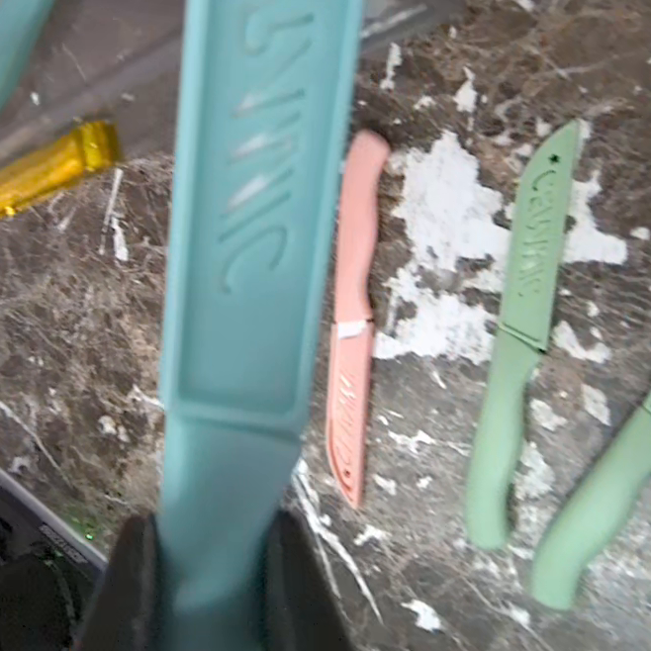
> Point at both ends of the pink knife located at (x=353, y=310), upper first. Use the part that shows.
(x=363, y=130) and (x=341, y=504)
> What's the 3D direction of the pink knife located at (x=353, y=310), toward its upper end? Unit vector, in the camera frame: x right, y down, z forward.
x=0.08, y=-0.96, z=-0.28
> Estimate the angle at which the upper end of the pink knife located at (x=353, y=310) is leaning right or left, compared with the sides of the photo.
3 degrees right
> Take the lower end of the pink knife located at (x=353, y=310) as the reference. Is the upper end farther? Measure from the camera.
no
